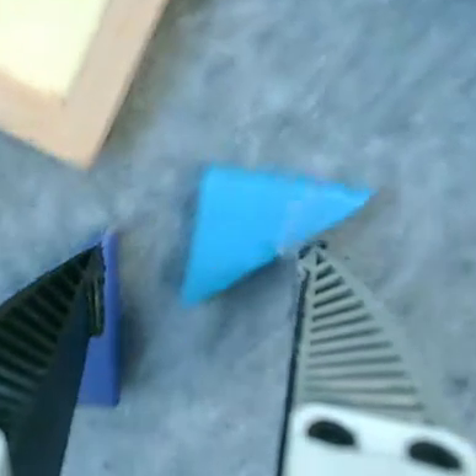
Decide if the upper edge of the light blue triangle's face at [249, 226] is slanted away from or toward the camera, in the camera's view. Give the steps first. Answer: Normal (right, down, forward): [0.00, 0.34, -0.94]
Result: toward
